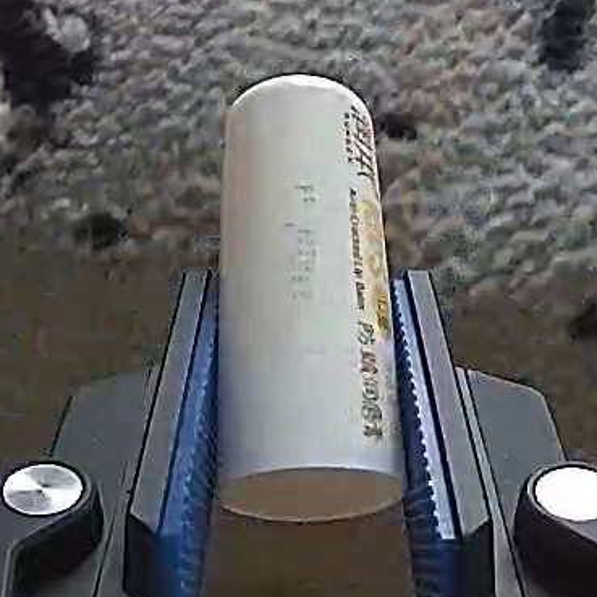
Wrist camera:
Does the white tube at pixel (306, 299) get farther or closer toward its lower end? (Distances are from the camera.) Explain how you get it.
Ends: lower (315, 521); upper (298, 76)
Axis, upper to lower (right, down, forward): x=0.03, y=0.86, z=-0.52
Result: closer

